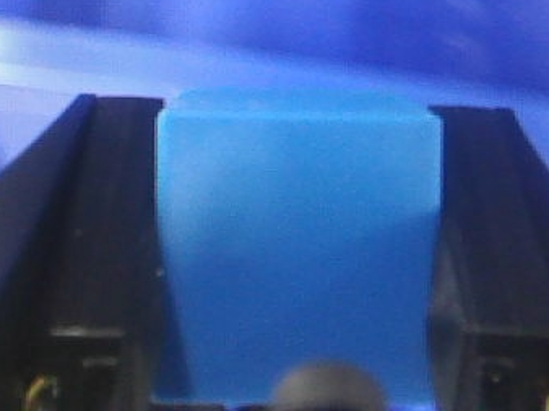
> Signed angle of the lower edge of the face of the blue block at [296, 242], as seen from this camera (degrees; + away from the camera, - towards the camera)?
31
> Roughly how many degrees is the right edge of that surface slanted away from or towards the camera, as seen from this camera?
5 degrees away
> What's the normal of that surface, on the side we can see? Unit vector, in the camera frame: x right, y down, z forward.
x=0.04, y=0.47, z=-0.88
